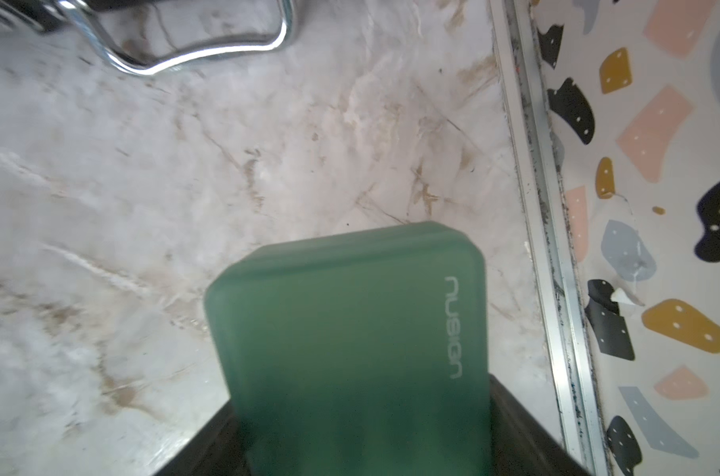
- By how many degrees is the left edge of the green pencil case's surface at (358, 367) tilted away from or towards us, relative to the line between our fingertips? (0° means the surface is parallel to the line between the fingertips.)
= 2° towards
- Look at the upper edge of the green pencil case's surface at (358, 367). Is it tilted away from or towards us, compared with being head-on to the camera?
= towards
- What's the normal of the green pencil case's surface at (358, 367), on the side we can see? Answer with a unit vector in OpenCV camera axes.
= (-0.02, 0.19, -0.98)
